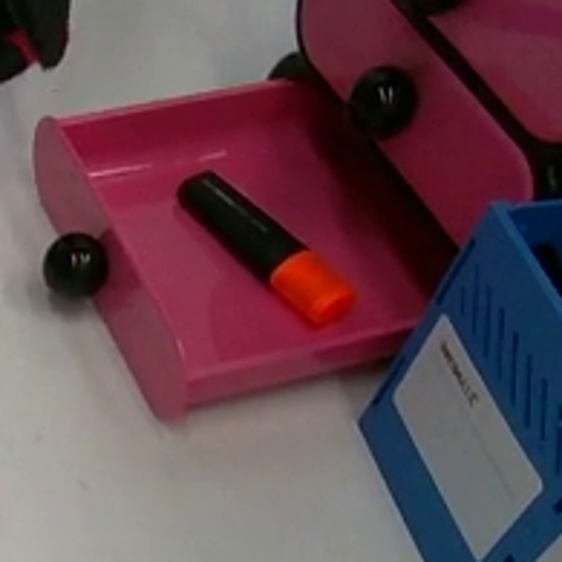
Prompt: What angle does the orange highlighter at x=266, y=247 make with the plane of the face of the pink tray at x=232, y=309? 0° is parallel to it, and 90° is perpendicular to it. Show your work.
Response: Ends: right x=344, y=316; left x=188, y=178
Axis, left to right (right, down, forward): (0.66, 0.60, -0.45)
Other normal: (0.25, -0.72, -0.64)
Result: 2°

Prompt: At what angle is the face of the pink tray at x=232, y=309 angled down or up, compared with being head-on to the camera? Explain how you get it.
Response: Normal (right, down, forward): (0.25, -0.72, -0.64)
Result: 47° up

